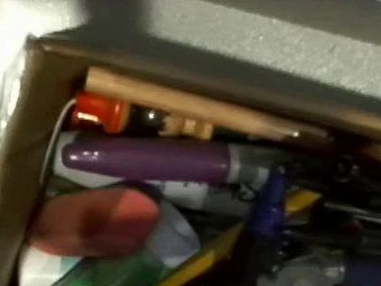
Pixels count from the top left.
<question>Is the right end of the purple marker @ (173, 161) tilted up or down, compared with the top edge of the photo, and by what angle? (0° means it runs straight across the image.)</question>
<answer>4 degrees down</answer>
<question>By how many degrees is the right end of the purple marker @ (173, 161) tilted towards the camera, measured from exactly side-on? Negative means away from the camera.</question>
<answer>-6</answer>
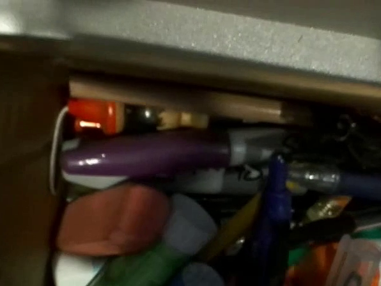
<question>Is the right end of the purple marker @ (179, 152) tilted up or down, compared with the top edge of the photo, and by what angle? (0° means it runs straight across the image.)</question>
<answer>6 degrees up</answer>
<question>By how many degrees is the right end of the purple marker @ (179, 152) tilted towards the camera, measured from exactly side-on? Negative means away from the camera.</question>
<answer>-3</answer>
